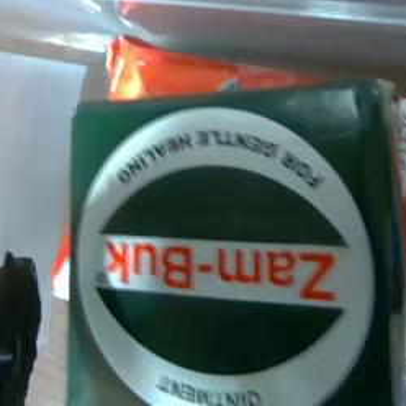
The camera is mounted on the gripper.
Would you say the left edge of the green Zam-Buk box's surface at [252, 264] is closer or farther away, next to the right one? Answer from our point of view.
Farther away
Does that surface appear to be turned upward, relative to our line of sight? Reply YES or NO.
NO
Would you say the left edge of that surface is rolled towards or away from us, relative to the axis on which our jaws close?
Away from us
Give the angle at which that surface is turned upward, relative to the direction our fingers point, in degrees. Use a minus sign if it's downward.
25
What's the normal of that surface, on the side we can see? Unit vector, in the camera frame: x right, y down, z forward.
(-0.23, 0.16, -0.96)
